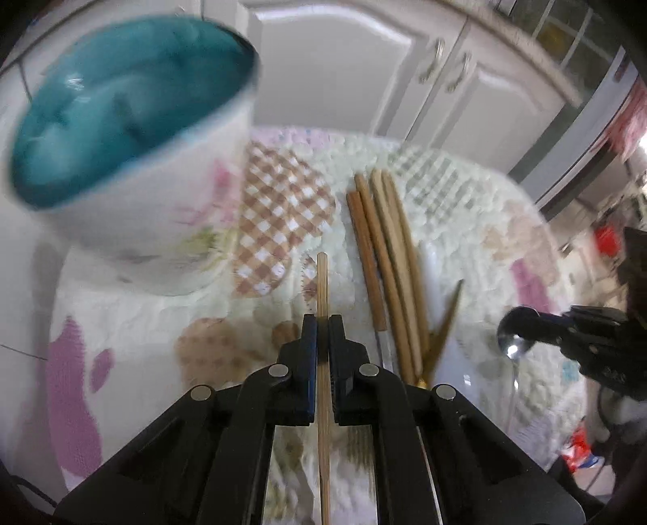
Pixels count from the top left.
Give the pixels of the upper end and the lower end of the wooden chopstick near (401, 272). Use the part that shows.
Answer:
(372, 170) and (420, 377)
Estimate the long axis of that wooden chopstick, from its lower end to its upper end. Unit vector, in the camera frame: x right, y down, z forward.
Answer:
x=-0.10, y=-0.90, z=0.43
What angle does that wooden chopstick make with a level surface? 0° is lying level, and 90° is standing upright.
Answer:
0°.
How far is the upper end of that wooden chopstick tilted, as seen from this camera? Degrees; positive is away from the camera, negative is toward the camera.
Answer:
24
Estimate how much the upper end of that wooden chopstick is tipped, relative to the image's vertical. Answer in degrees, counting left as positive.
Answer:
13
